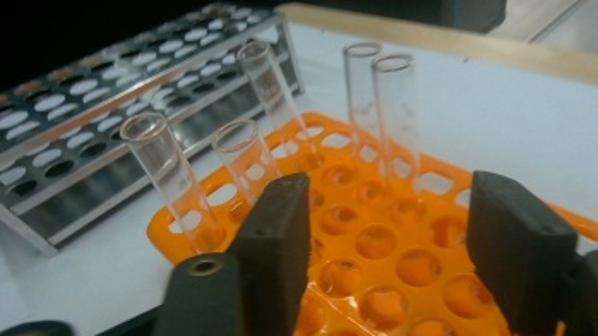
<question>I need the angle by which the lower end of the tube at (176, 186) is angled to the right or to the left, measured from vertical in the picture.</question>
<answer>30° to the right</answer>
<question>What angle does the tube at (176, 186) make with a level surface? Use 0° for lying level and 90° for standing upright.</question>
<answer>82°</answer>
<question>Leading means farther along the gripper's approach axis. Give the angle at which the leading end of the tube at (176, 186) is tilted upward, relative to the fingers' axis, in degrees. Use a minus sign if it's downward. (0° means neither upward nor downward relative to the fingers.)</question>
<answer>-57</answer>
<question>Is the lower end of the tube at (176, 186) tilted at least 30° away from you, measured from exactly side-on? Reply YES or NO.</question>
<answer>YES</answer>
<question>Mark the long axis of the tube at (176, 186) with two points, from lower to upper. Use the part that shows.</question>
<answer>(213, 250) and (135, 115)</answer>
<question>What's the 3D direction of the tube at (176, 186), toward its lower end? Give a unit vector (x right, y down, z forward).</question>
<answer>[0.13, 0.71, 0.69]</answer>
